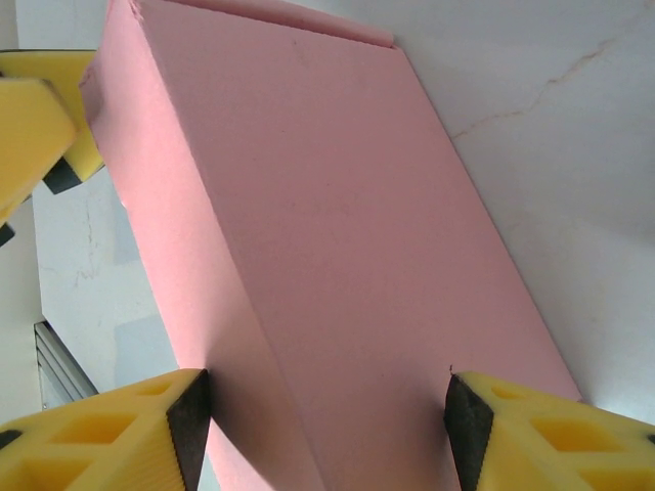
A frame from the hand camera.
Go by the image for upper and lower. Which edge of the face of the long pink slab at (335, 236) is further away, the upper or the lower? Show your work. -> Normal (right, down, forward): x=0.58, y=-0.38, z=-0.72
Result: the upper edge
